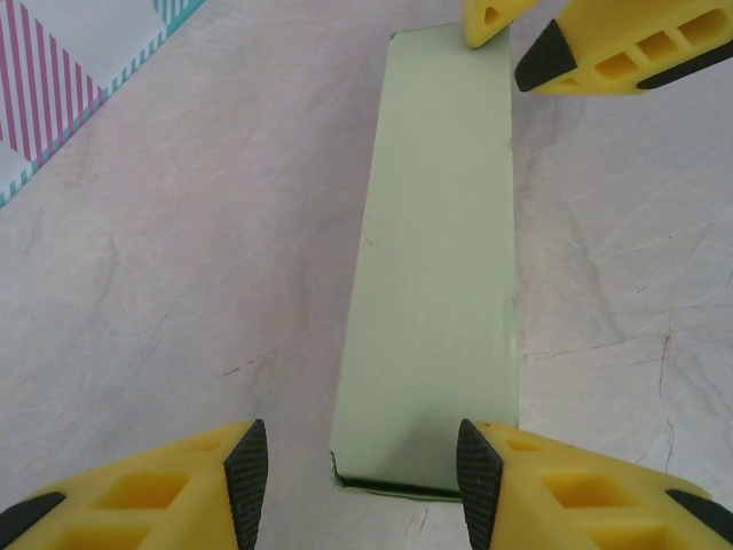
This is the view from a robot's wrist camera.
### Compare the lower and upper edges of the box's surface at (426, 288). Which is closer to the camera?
the lower edge

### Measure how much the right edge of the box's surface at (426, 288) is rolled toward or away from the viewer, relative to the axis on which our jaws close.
toward the viewer by 14 degrees

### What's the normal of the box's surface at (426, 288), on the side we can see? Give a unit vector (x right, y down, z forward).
(-0.24, -0.43, -0.87)

